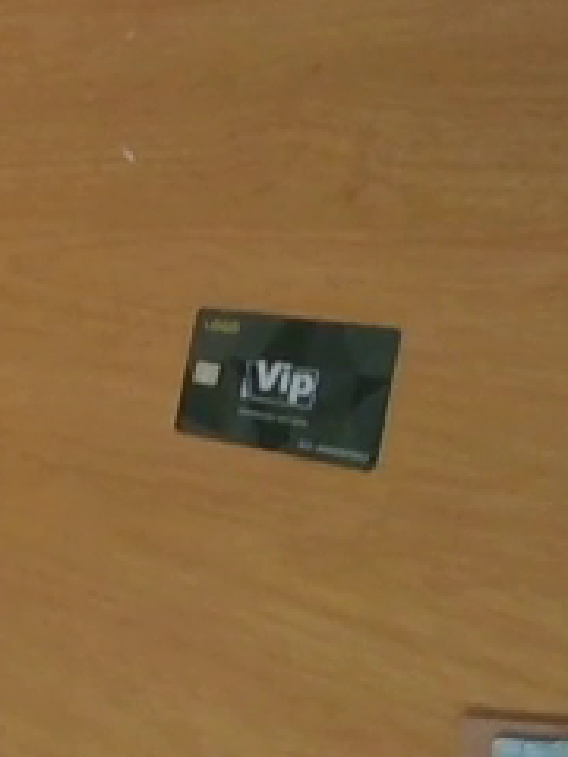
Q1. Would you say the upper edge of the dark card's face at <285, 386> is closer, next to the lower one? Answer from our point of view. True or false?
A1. False

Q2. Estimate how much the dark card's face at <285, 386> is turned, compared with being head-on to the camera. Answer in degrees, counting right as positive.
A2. -33

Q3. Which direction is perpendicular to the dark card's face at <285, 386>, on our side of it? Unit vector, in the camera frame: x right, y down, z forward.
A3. x=-0.53, y=-0.17, z=-0.83

